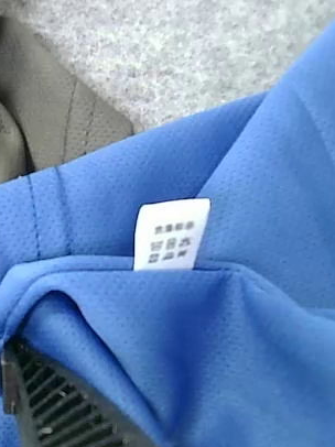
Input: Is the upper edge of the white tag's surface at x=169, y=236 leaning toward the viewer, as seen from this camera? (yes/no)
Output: Yes.
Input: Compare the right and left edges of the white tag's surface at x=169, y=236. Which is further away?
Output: The right edge.
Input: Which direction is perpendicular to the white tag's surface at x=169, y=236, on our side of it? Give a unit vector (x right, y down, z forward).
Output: [0.36, 0.65, -0.67]
